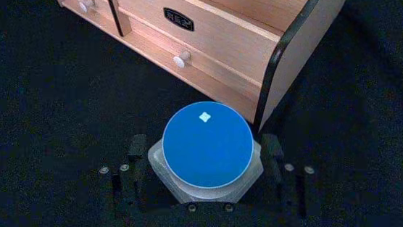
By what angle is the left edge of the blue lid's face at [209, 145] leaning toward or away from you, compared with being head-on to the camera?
away by 2°

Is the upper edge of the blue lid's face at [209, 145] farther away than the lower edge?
yes

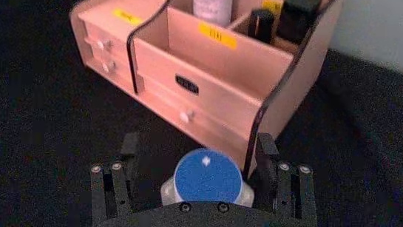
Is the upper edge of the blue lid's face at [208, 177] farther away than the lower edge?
yes

